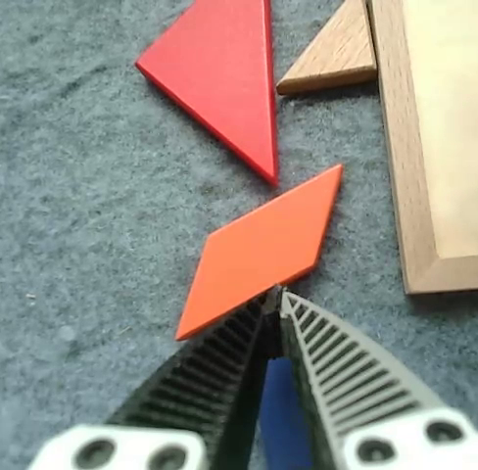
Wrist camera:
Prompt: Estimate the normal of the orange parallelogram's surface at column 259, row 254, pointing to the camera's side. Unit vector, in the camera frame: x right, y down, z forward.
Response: (-0.25, -0.22, -0.94)

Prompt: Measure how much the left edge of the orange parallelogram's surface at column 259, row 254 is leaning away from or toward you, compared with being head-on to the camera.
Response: Away from me by 12°

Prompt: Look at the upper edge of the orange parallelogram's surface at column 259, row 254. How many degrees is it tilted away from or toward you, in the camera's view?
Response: Away from me by 11°

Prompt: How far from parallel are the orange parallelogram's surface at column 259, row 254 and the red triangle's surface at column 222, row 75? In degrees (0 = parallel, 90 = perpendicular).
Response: 1°

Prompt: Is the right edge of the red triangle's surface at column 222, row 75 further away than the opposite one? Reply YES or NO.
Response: NO

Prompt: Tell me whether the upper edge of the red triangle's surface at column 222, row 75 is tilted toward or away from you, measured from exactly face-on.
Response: Away from me

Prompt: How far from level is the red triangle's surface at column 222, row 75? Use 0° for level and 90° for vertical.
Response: 2°

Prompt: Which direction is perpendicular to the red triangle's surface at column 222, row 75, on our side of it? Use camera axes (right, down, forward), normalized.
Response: (-0.24, -0.22, -0.95)

